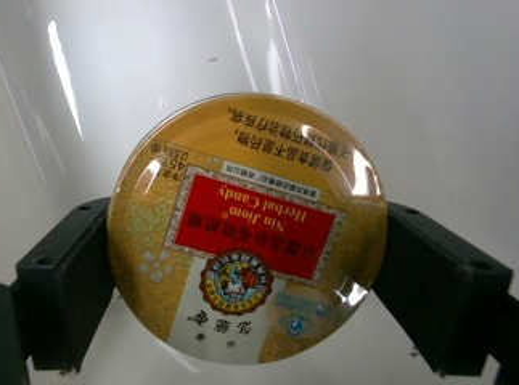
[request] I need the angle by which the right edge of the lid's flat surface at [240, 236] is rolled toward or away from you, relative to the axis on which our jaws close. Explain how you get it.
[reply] Normal (right, down, forward): [0.16, 0.19, -0.97]
Line between the fingertips: [0.99, 0.01, 0.16]
Result: 0°
